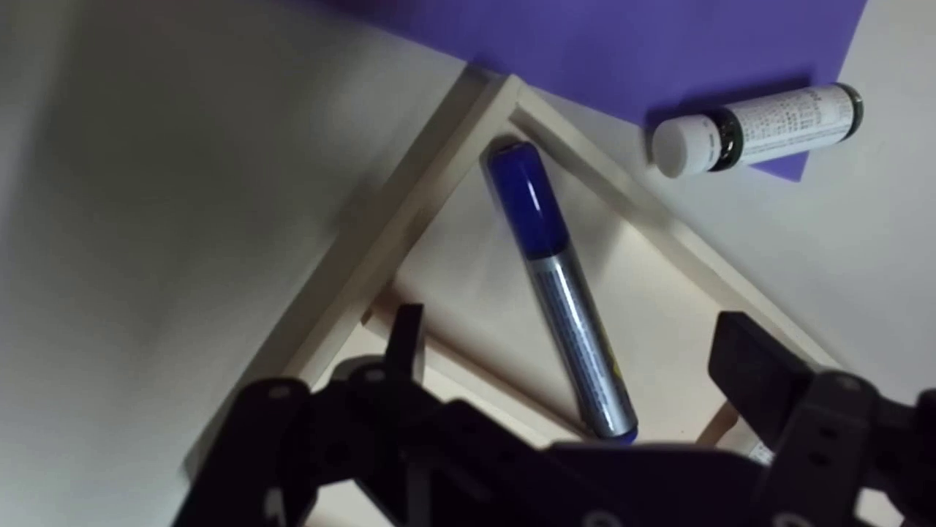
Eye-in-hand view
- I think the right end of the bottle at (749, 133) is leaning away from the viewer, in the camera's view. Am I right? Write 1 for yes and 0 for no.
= 1
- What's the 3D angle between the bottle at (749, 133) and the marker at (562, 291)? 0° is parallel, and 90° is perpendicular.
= 78°
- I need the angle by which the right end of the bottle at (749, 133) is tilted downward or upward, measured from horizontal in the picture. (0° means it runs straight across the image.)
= Upward by 13°
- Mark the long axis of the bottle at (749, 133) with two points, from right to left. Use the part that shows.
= (863, 106) and (652, 155)
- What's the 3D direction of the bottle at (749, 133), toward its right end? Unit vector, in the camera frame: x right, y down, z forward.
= x=0.96, y=-0.24, z=0.15
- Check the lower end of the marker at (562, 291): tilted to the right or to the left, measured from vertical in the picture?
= To the right
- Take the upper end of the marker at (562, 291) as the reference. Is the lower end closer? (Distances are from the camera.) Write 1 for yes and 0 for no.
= 0
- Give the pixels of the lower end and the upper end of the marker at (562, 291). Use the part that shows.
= (621, 446) and (507, 145)
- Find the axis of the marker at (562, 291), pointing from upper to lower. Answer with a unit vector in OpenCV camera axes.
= x=0.38, y=0.87, z=0.31
